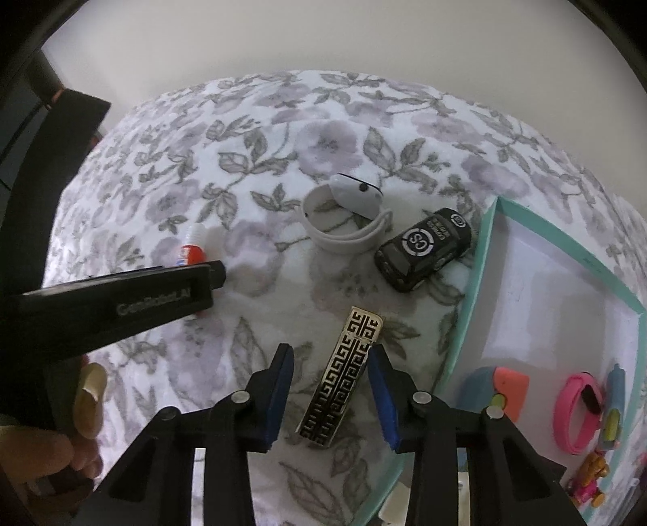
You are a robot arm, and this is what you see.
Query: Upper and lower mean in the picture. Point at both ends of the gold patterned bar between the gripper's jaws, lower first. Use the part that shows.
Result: x=311, y=441 and x=369, y=311
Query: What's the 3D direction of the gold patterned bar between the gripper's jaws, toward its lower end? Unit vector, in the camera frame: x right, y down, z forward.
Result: [-0.40, 0.89, -0.24]
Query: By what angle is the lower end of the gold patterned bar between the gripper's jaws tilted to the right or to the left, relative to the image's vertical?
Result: 24° left
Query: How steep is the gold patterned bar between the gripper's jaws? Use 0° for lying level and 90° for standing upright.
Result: 5°
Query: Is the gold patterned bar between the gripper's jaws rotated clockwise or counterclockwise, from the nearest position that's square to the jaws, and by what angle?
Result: 25° CW
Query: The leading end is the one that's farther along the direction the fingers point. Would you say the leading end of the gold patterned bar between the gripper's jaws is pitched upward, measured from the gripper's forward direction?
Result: Yes
